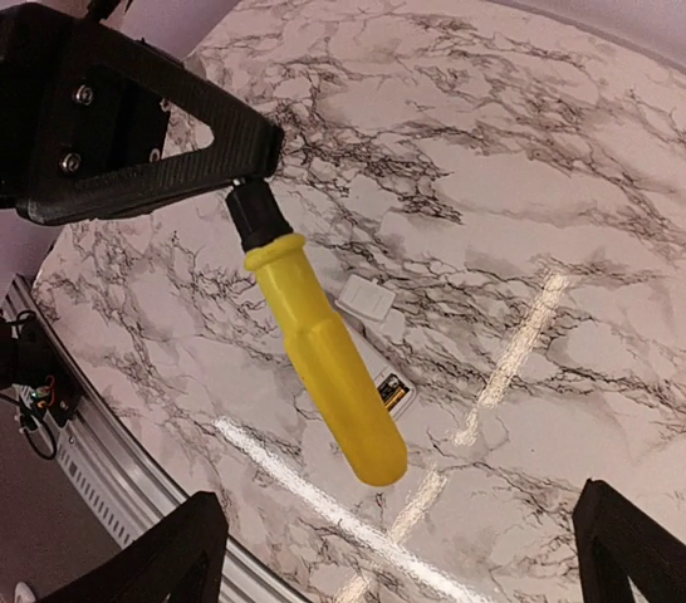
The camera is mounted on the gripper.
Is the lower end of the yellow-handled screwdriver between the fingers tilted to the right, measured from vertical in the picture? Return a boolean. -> true
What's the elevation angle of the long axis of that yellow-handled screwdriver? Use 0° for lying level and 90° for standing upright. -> 27°
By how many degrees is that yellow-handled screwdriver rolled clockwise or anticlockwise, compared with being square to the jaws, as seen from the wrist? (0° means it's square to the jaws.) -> anticlockwise by 25°
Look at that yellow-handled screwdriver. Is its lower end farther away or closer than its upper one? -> farther away
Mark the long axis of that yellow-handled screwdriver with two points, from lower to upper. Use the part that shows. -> (x=391, y=483) and (x=244, y=180)
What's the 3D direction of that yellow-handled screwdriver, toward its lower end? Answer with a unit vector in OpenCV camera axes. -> x=0.42, y=0.90, z=0.09
